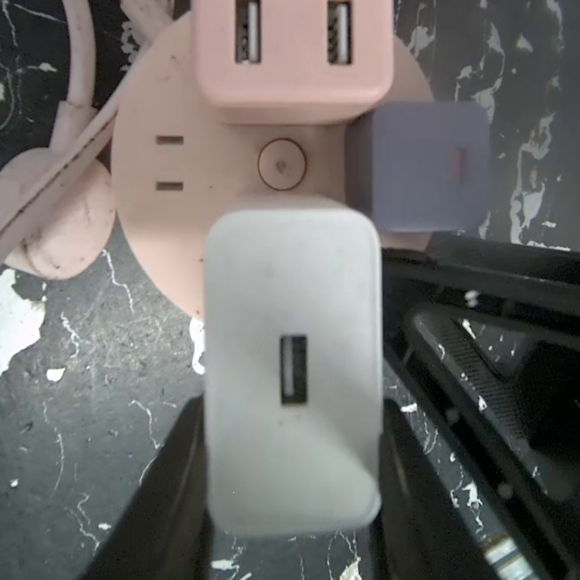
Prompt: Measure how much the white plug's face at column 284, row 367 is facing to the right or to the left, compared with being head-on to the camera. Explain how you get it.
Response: Normal (right, down, forward): [0.05, 0.22, -0.97]
Result: 2 deg to the right.

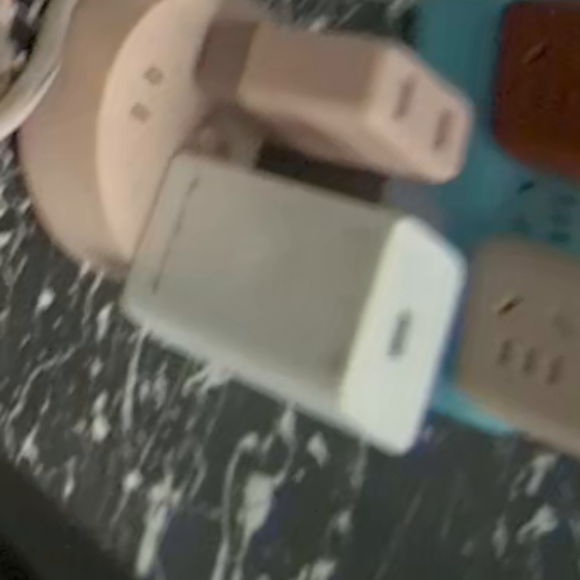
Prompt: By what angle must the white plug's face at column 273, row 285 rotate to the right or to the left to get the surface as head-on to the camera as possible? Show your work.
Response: Normal (right, down, forward): [-0.47, -0.28, -0.84]
Result: Turn it 30 deg to the right.

